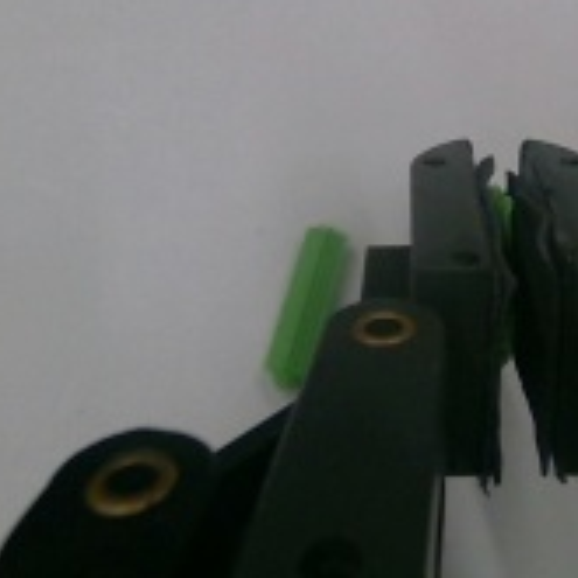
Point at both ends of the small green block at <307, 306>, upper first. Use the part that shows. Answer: <333, 229> and <280, 386>
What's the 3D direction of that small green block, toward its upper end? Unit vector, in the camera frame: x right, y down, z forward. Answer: (0.31, -0.90, 0.31)
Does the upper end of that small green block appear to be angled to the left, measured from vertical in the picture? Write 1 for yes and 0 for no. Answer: 0
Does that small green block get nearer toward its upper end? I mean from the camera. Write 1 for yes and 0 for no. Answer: 0
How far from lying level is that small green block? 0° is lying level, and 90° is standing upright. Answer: 1 deg
